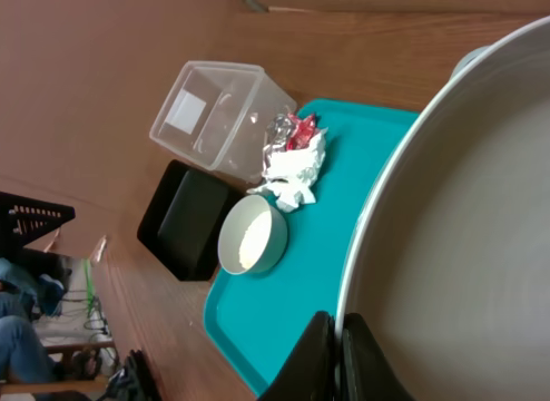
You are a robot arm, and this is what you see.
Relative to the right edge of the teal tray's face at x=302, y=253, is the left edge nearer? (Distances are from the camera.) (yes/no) no
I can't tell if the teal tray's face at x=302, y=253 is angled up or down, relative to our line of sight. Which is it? up
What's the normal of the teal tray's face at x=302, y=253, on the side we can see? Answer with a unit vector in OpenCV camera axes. (-0.71, -0.32, -0.62)
